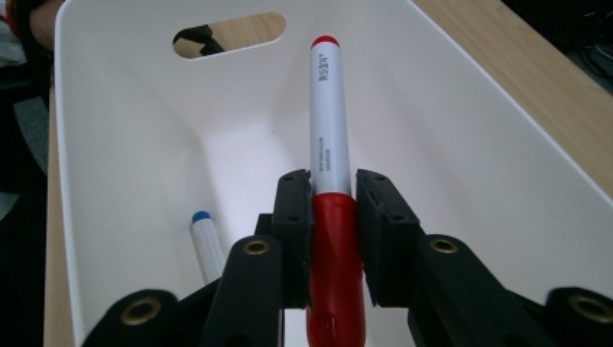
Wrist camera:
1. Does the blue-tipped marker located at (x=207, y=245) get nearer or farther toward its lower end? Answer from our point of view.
nearer
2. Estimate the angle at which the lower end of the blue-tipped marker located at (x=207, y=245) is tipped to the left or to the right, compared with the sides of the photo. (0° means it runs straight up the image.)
right by 16 deg
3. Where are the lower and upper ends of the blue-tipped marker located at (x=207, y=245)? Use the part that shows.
(x=217, y=280) and (x=197, y=211)
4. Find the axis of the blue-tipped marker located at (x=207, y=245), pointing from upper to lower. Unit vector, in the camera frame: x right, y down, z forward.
(0.41, 0.75, -0.52)
